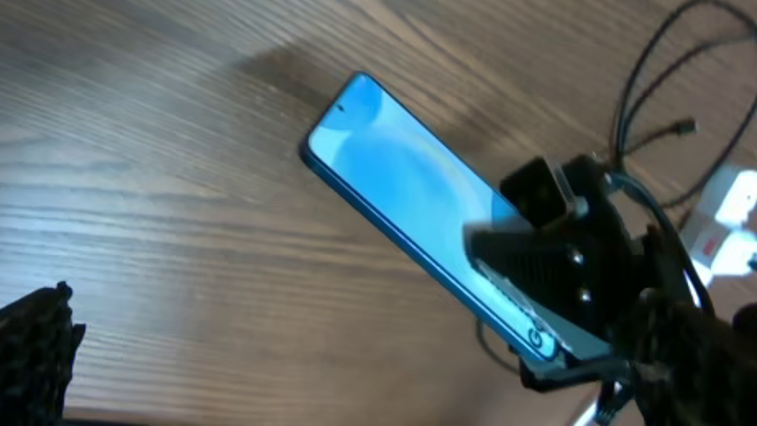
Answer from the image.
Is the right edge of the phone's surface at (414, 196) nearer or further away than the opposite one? further away
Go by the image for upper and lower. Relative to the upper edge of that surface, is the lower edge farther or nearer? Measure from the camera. nearer
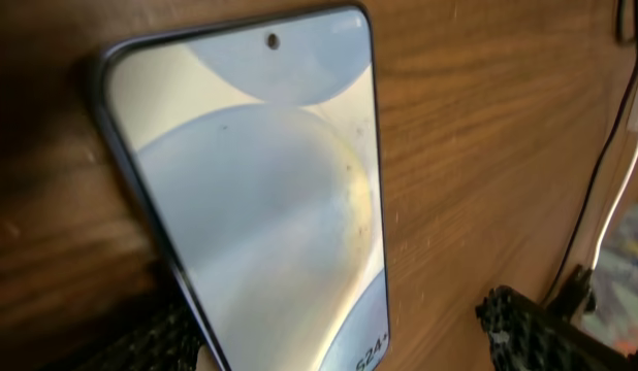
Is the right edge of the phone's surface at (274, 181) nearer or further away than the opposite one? further away
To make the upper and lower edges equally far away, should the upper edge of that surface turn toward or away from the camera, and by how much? turn it 18° away from the camera
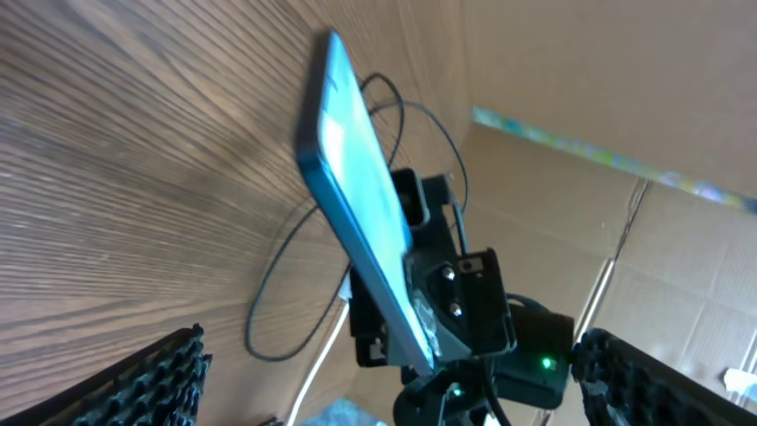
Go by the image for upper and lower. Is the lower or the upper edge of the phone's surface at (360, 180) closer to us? the lower edge
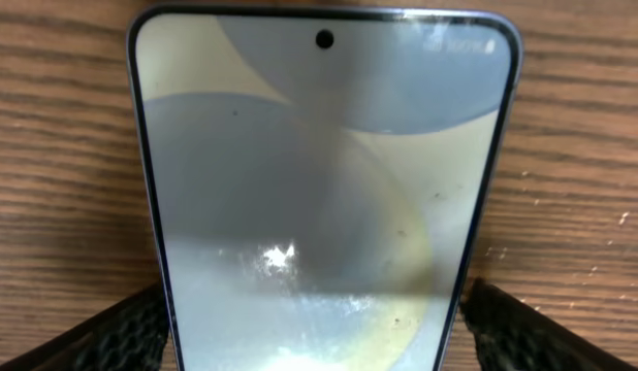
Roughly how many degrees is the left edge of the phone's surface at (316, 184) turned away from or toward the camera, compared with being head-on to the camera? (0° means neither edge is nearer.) 1° toward the camera
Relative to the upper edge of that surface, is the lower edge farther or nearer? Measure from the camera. farther
